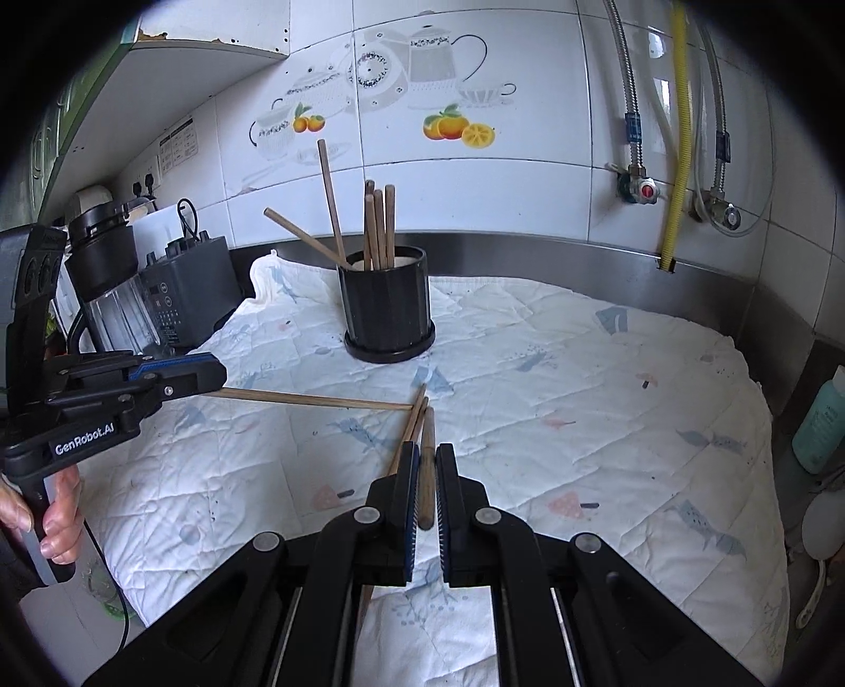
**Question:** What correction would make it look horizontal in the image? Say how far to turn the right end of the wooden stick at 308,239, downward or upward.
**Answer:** turn it 35 deg up

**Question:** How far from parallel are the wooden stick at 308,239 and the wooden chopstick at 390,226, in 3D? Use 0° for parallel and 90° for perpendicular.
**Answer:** 35 deg

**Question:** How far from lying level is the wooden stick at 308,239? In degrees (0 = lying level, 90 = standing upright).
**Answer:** 46 deg

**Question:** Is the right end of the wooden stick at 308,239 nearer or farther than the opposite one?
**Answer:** farther

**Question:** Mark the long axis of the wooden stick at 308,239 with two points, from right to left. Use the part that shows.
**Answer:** 351,269 and 264,209

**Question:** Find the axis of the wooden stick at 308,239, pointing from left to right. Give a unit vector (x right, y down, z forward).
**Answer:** [0.51, 0.33, 0.79]

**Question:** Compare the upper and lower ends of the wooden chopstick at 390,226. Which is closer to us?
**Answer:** upper

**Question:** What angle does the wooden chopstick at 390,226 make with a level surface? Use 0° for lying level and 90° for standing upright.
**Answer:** 50 deg

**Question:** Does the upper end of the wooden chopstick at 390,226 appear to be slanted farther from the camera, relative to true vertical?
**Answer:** no

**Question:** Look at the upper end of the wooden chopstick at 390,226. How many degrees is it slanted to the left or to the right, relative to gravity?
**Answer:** 4 deg right

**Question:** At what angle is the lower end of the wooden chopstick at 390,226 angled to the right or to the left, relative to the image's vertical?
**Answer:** 1 deg right

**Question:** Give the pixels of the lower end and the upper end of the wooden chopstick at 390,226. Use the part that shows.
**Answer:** 391,267 and 389,184

